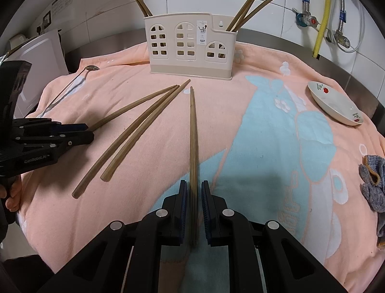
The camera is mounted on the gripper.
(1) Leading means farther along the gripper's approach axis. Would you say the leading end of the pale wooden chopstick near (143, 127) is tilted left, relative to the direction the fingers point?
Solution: no
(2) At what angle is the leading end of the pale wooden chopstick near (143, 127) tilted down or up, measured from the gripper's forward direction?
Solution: 35° up
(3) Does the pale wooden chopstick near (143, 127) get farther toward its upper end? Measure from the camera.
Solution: yes
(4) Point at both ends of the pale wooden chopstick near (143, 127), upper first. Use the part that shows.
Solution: (189, 79) and (102, 180)
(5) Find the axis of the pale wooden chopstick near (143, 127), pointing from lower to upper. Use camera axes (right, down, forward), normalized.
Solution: (0.36, -0.71, 0.61)
